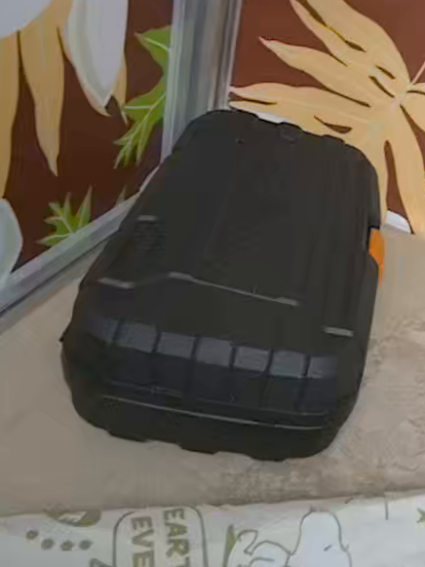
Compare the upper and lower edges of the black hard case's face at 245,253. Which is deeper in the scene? upper
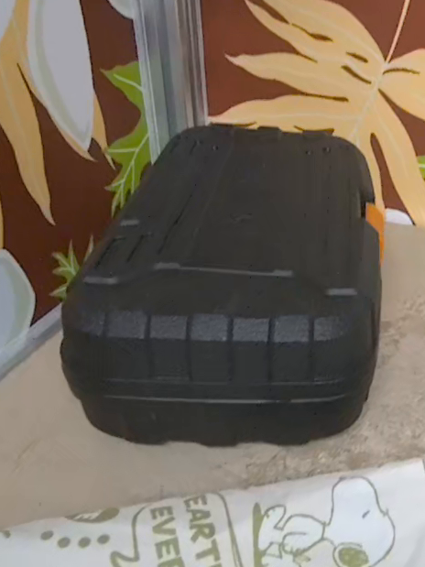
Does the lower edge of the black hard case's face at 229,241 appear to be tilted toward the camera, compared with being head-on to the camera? yes
